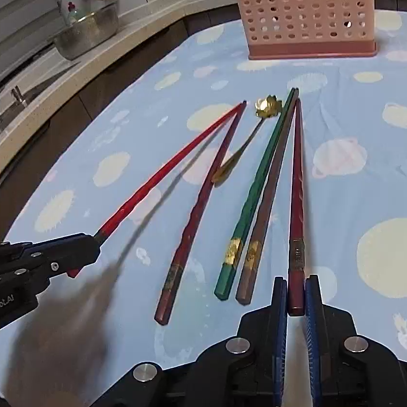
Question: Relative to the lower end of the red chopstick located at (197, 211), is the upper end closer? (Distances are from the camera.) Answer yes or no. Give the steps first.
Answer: Ends: upper (245, 101); lower (159, 324)
Axis, lower to upper (right, down, forward): (0.29, -0.75, 0.60)
Result: No.

